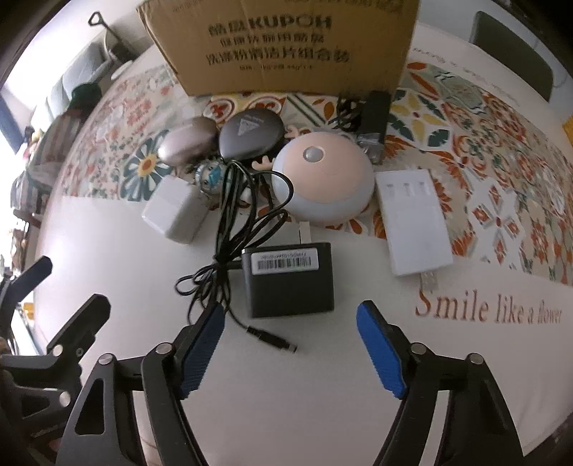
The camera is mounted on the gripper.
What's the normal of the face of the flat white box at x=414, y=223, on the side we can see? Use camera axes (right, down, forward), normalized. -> [-0.16, -0.25, -0.95]
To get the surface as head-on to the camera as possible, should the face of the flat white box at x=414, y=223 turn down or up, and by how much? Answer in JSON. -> {"turn": "down", "degrees": 19}
